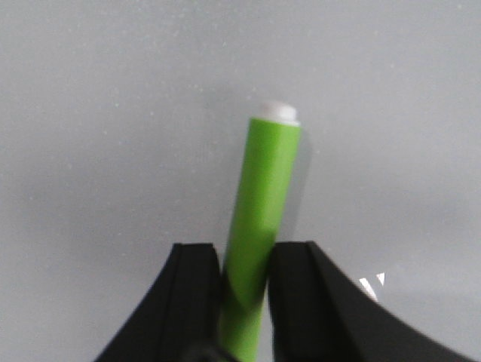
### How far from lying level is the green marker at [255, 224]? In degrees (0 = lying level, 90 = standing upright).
1 degree.

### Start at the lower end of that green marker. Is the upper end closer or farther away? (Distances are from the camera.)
Closer.

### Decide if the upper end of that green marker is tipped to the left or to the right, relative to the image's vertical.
Right.

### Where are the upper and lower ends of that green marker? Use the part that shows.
[279, 102] and [229, 358]

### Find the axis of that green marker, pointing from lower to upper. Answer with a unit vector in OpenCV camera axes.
(0.18, -0.97, -0.19)

